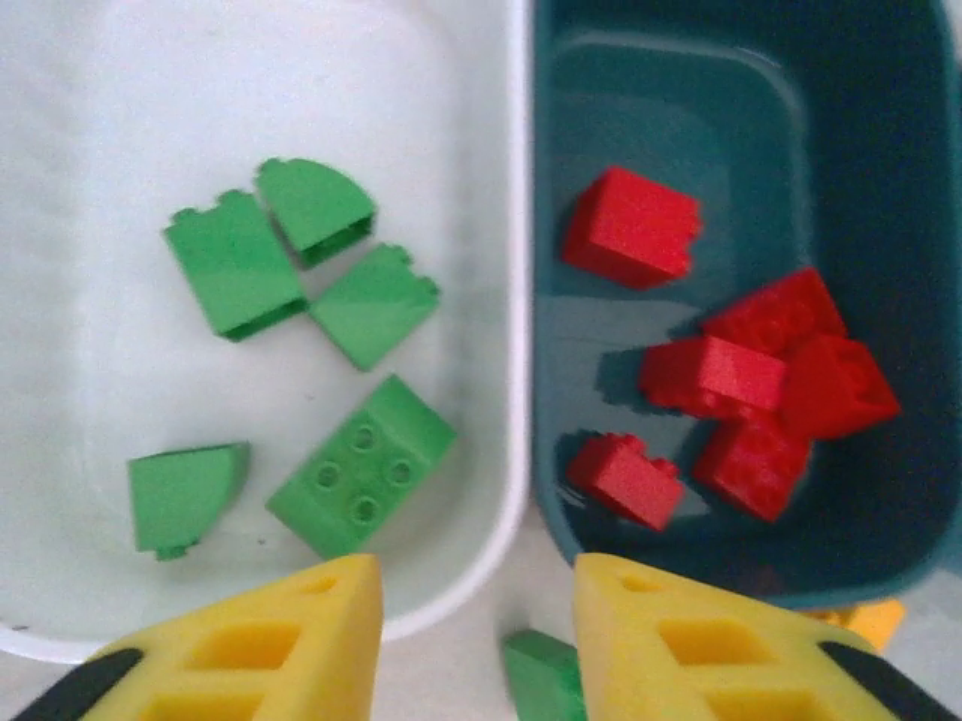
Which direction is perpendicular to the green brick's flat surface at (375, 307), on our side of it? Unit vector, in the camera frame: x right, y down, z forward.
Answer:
(0.20, -0.05, -0.98)
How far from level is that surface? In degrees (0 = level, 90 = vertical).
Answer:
1°
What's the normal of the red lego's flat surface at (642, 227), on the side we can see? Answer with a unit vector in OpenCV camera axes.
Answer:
(0.21, -0.06, -0.98)
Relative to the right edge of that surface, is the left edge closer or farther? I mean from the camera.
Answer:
closer
